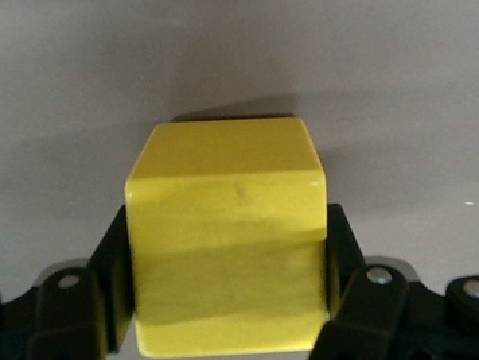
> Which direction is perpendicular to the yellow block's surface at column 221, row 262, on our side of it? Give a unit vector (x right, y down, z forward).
(0.00, 0.35, -0.94)
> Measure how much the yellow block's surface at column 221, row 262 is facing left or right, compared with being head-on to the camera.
Left by 2°.
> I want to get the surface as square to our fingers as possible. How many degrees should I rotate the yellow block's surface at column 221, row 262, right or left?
Turn it left by 2°.
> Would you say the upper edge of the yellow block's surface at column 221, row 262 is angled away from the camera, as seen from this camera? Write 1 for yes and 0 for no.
0
